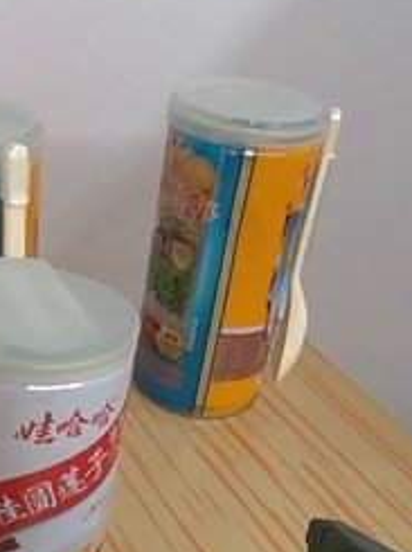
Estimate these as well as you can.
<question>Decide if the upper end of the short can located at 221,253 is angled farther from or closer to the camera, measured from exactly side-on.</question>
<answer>Closer to the camera.</answer>
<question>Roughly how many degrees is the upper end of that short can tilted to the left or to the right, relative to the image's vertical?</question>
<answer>12° to the right.</answer>
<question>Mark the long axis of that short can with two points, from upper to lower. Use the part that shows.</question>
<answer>258,81 and 187,413</answer>
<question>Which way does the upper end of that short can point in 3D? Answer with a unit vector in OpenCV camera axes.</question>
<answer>(0.17, -0.89, -0.42)</answer>
